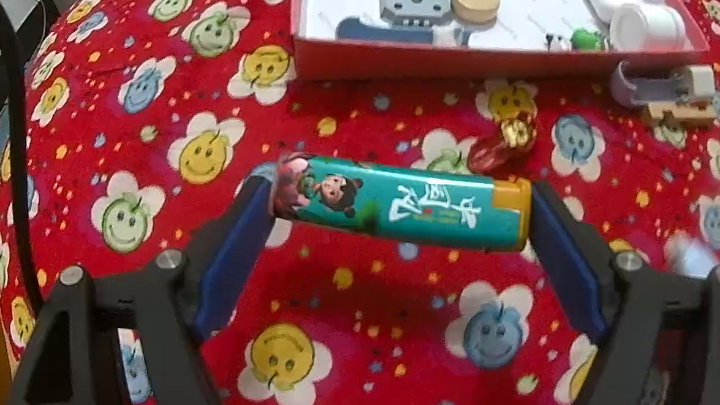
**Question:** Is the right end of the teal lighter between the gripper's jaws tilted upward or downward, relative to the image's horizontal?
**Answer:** downward

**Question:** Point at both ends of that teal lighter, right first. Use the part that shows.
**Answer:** 529,219 and 272,181

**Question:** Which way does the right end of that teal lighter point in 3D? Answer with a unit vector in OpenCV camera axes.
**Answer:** (0.97, 0.17, -0.15)

